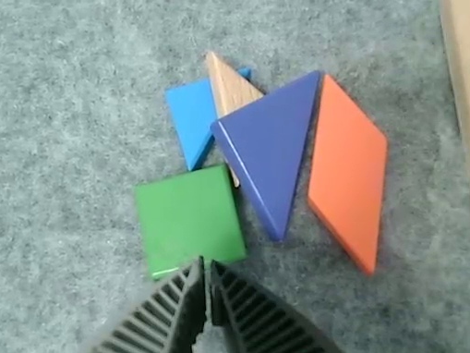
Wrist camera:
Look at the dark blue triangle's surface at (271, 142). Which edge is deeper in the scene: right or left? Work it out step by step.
Normal (right, down, forward): x=0.25, y=-0.25, z=-0.93
Result: the right edge
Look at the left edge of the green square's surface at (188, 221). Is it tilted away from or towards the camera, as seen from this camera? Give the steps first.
Normal (right, down, forward): x=-0.17, y=-0.28, z=-0.94
Result: away from the camera
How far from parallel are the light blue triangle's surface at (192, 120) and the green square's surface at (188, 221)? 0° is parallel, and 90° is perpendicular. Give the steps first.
Normal (right, down, forward): x=-0.14, y=-0.27, z=-0.95
Other normal: x=-0.17, y=-0.28, z=-0.94
Result: 2°
